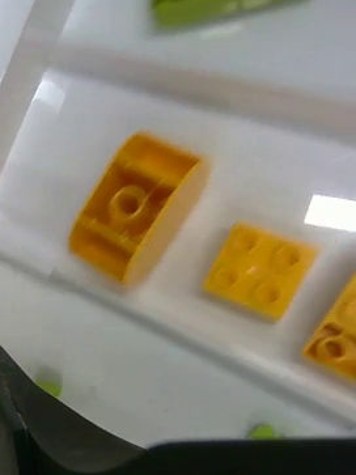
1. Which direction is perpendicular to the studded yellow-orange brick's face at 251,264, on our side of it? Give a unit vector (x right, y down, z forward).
[-0.08, -0.15, -0.98]
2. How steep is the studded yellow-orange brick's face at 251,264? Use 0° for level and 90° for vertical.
6°
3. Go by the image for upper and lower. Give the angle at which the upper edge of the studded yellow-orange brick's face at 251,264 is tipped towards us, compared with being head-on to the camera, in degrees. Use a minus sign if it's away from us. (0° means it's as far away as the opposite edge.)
-6
